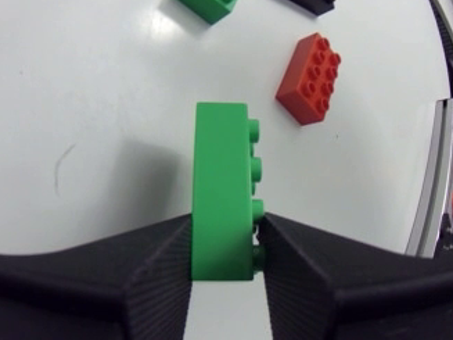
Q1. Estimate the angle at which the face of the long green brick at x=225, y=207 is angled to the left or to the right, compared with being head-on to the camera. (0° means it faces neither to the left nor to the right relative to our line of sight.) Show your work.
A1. Normal (right, down, forward): (0.03, -0.23, -0.97)
Result: 2° to the right

